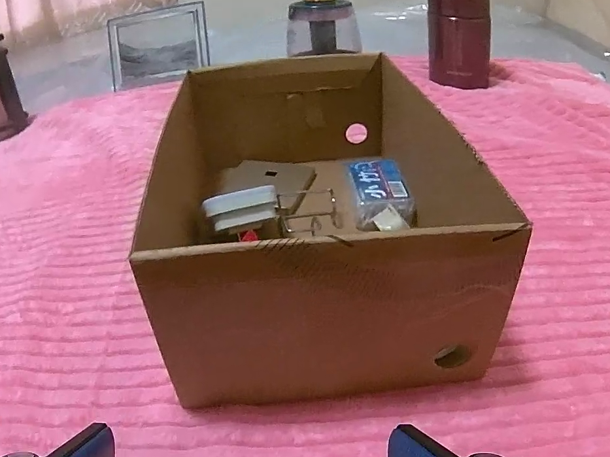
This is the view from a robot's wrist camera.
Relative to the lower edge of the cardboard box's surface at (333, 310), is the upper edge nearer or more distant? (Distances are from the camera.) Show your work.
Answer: Normal (right, down, forward): x=0.10, y=0.56, z=-0.82
Result: Nearer
